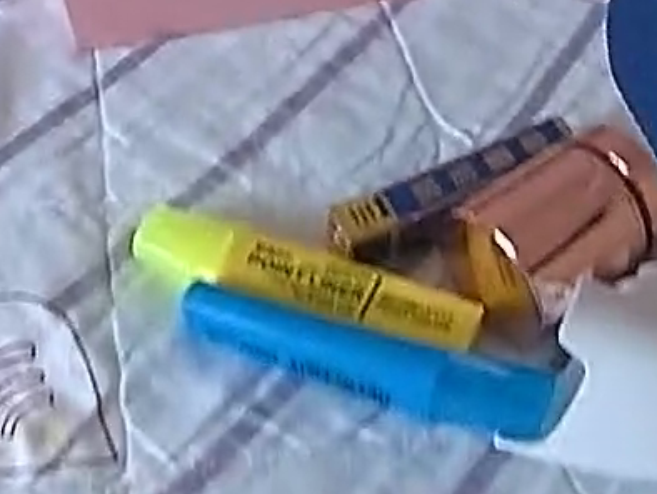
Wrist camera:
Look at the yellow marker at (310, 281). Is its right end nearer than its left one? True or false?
True
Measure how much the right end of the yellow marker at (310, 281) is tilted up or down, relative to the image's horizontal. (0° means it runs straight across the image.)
16° down
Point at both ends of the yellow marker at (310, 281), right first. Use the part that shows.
(485, 325) and (137, 225)
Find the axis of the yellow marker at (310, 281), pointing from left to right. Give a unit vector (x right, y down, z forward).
[0.94, 0.29, -0.17]
